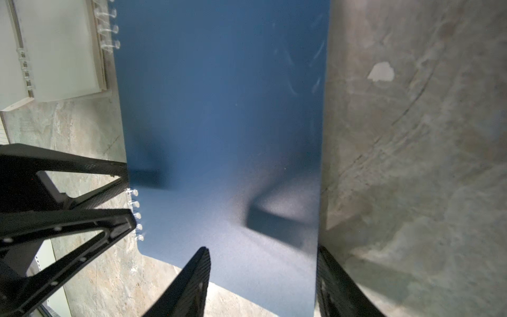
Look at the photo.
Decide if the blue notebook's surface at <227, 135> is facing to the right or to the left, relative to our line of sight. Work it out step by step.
Normal (right, down, forward): [-0.42, 0.24, -0.88]
Result: left

